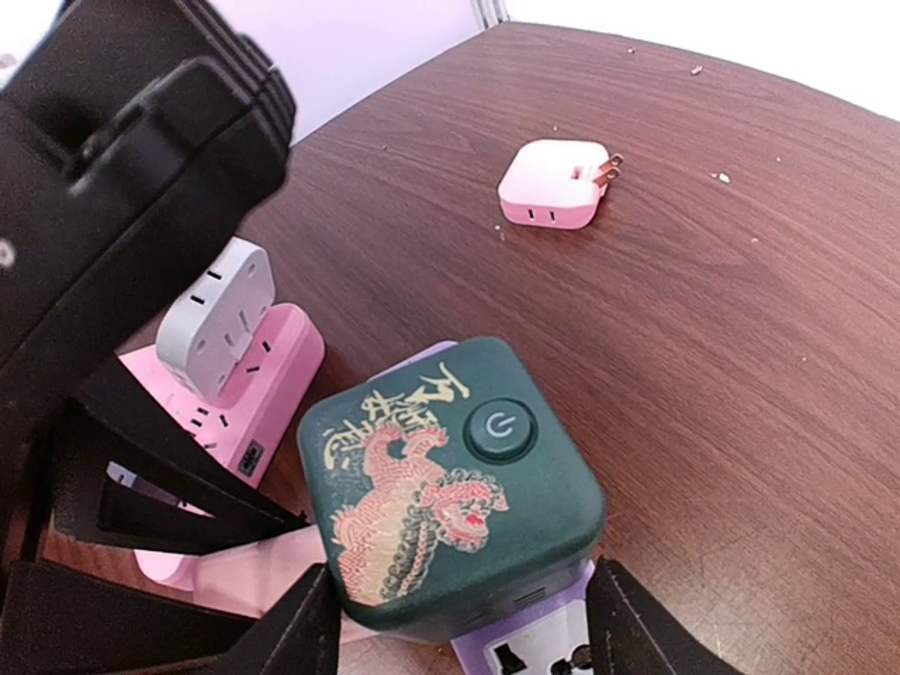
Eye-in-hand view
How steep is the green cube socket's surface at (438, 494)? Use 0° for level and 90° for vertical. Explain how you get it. Normal (right, down, forward): x=-0.19, y=-0.63, z=-0.75
Up: x=-0.29, y=-0.57, z=-0.77
Result: 7°
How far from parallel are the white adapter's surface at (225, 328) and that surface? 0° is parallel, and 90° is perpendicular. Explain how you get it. Normal (right, down, forward): x=0.92, y=0.39, z=-0.01
Other normal: x=-0.19, y=-0.63, z=-0.75
Result: 66°
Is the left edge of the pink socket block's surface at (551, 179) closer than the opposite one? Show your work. Normal (right, down, forward): x=-0.28, y=-0.56, z=-0.78
Result: Nope
